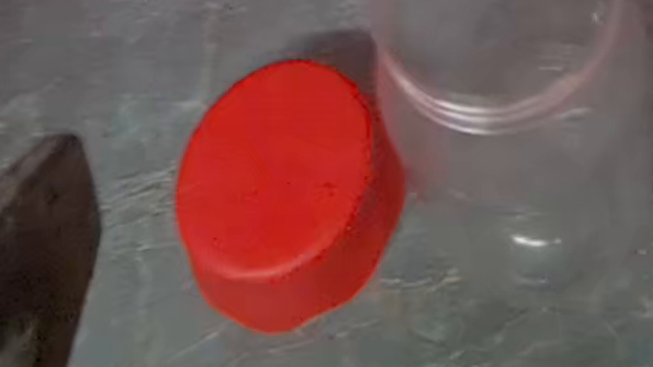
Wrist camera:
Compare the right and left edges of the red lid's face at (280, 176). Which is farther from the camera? the left edge
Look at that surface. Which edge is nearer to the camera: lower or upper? the lower edge
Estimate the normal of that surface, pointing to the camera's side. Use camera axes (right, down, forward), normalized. x=-0.24, y=-0.34, z=-0.91
